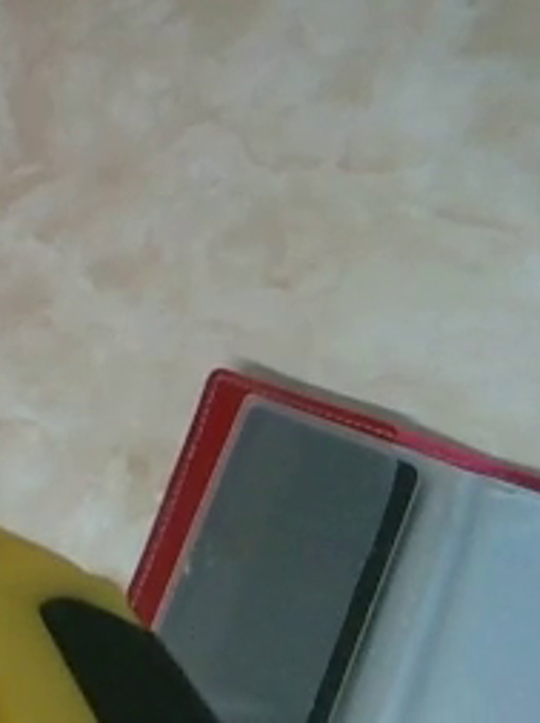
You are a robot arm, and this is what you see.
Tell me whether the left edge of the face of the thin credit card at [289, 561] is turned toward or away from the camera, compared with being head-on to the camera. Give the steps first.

Normal (right, down, forward): [-0.56, -0.36, -0.74]
Result: away

